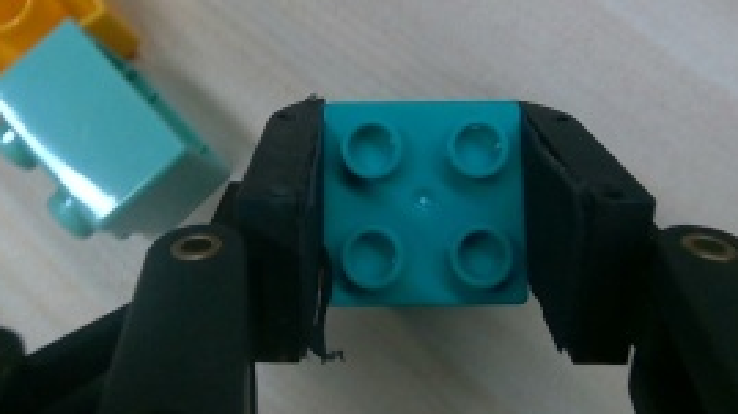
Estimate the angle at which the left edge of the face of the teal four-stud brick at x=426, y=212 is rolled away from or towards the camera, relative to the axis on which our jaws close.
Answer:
0 deg
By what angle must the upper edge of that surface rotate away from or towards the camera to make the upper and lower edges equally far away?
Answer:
Turn it 2 deg towards the camera
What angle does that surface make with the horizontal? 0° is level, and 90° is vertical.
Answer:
1 deg
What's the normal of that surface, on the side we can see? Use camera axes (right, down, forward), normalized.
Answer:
x=0.00, y=-0.04, z=-1.00
